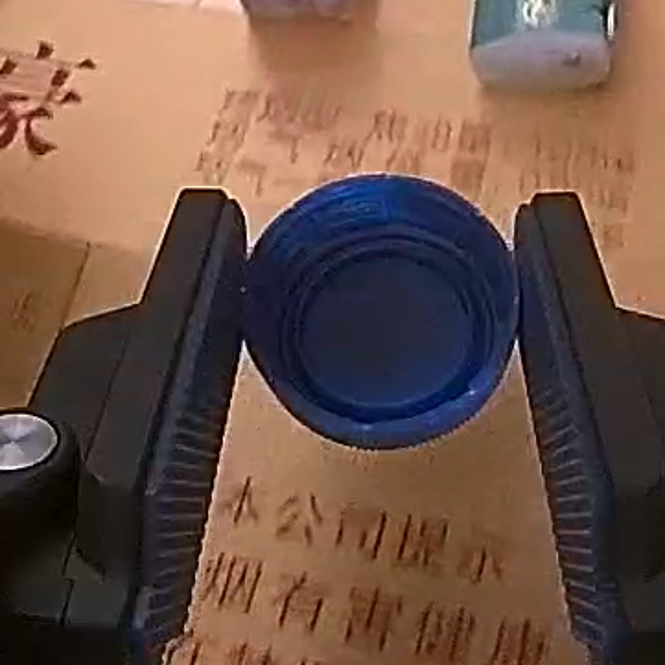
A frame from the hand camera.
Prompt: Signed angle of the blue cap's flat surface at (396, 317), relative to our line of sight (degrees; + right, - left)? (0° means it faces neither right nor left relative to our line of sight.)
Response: -8

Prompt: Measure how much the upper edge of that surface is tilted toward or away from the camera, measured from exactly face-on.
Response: 9° toward

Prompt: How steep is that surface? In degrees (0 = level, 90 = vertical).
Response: 33°

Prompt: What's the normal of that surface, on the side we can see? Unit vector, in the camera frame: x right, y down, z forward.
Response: [-0.19, 0.16, -0.97]

